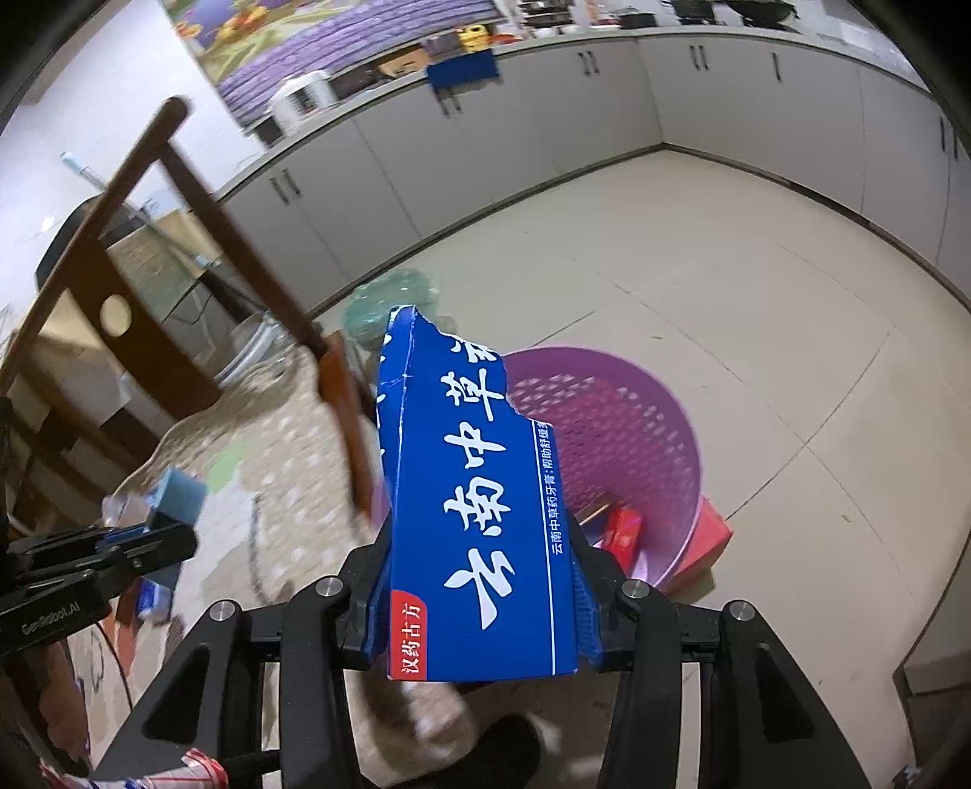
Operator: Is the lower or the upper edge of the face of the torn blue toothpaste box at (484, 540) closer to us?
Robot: the lower edge
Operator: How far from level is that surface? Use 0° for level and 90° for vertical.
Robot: 37°
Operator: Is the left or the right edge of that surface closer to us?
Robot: the left edge
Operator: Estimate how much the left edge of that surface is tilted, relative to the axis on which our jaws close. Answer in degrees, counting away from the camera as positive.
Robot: -16
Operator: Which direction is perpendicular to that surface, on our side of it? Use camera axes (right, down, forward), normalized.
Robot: [0.30, -0.58, -0.76]
